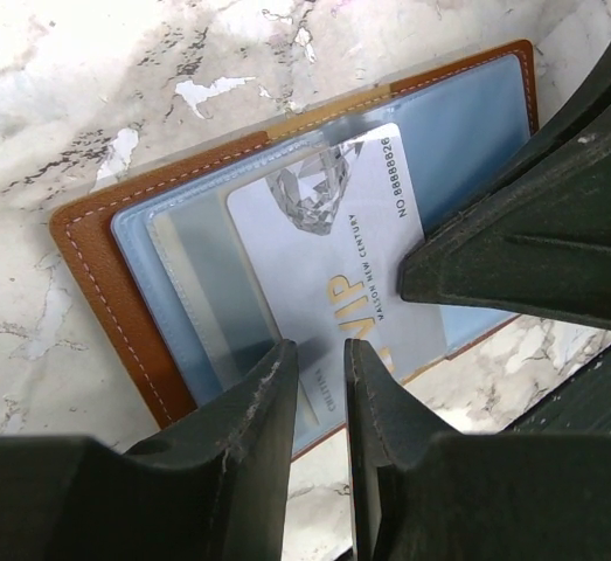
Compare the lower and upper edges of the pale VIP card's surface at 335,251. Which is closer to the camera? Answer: The upper edge
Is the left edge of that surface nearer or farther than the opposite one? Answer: Nearer
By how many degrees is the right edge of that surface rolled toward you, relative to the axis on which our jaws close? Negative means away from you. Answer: -32
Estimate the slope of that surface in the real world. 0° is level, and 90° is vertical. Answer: 0 degrees
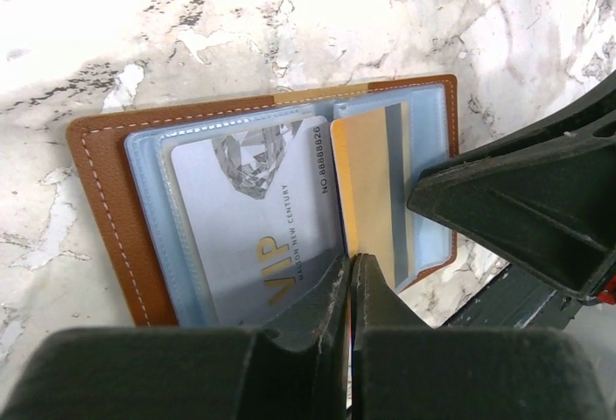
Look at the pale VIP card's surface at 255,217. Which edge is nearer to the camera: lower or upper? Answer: The upper edge
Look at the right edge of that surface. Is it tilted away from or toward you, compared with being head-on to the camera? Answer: Away from me
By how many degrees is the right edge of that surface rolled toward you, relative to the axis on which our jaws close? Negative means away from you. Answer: -39
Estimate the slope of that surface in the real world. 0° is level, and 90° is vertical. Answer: 2 degrees
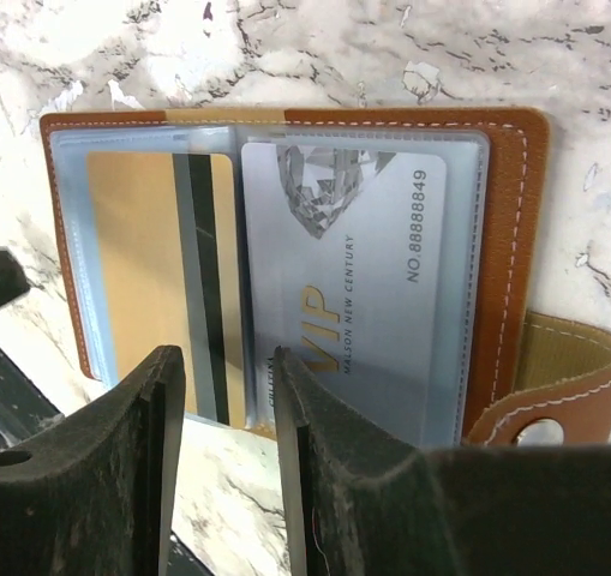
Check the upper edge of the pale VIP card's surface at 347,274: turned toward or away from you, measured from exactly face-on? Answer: Toward me
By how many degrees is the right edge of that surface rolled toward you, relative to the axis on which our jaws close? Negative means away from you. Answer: 36
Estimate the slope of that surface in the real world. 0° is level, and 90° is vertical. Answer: 2 degrees
